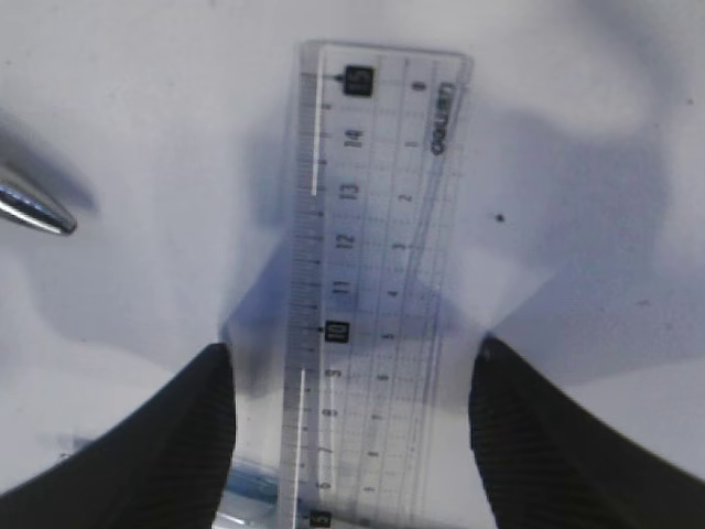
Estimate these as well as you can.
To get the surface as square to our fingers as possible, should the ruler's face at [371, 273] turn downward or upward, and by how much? turn it 1° upward
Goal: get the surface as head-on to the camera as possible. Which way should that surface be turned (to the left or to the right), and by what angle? turn it 2° to the right
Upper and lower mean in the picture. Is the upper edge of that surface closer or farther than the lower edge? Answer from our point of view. closer
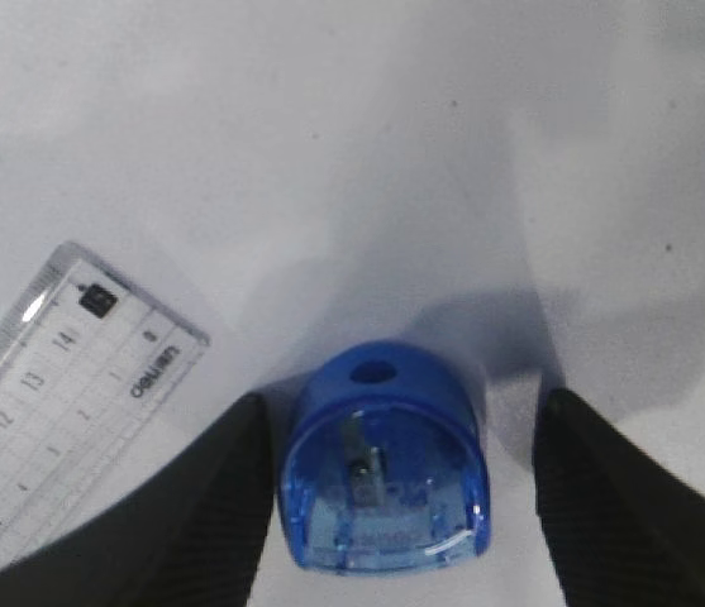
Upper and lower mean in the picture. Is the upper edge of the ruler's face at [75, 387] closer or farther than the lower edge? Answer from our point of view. closer
